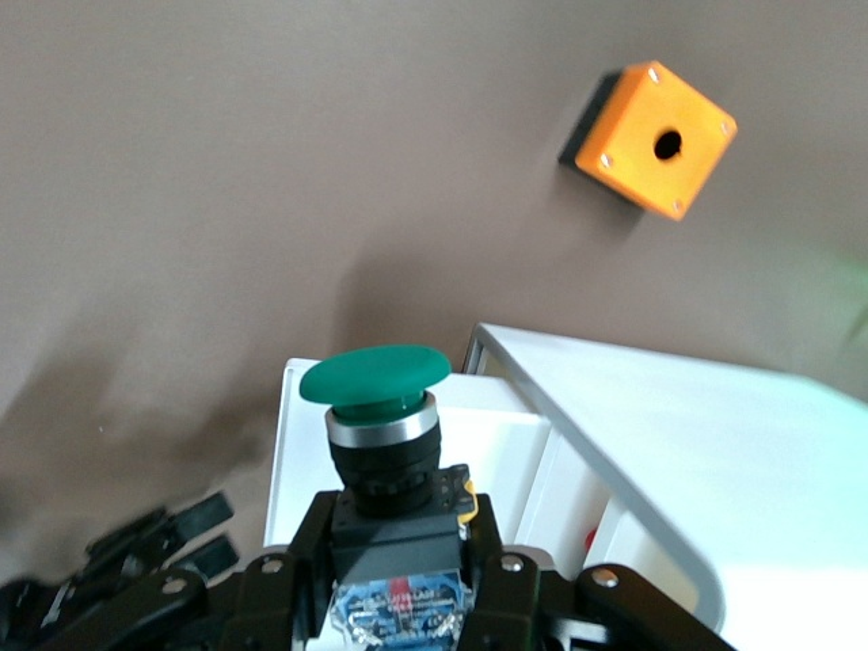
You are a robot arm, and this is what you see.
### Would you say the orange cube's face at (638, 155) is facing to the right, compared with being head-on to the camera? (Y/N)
Y

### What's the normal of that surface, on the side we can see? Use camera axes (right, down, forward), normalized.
x=0.19, y=0.33, z=-0.93

